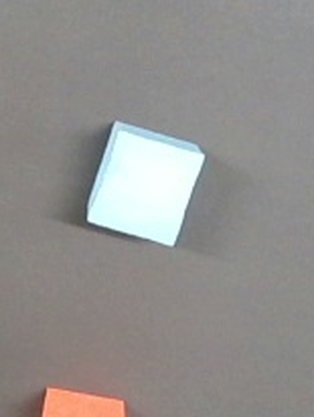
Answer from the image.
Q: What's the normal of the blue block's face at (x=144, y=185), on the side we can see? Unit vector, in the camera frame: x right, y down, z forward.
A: [0.03, 0.17, -0.98]
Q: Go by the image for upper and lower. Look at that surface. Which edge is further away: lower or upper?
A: lower
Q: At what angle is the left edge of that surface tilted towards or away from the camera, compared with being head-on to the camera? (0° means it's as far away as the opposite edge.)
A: 1° towards
